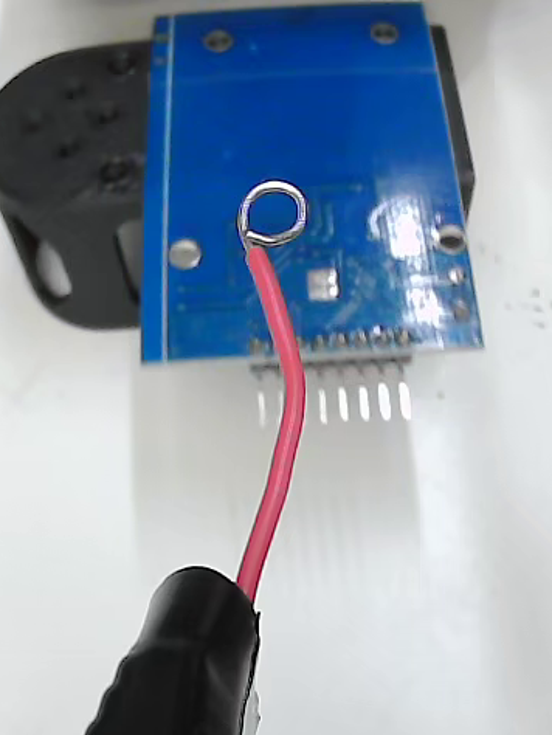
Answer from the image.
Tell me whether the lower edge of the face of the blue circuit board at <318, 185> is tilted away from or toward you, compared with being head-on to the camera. Toward
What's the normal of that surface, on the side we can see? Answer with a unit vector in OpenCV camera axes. [-0.03, -0.45, -0.89]
